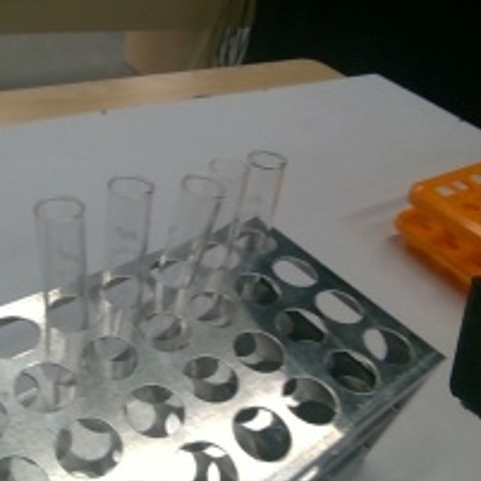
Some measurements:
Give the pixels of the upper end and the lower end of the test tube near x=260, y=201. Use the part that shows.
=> x=271, y=151 and x=249, y=249
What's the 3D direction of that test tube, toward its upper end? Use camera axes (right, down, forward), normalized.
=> x=0.17, y=-0.80, z=-0.57
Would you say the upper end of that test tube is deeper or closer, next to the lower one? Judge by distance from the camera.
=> closer
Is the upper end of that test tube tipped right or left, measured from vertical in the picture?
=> right
